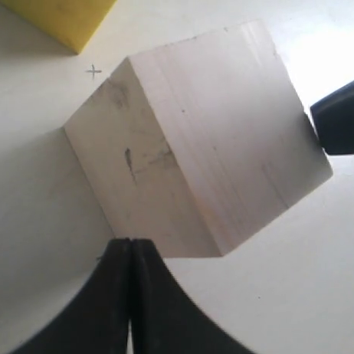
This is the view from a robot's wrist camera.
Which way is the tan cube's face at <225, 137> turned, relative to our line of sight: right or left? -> right
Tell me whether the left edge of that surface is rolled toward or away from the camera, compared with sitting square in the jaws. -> toward
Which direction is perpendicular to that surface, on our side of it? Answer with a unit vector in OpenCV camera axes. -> (0.53, -0.22, -0.82)
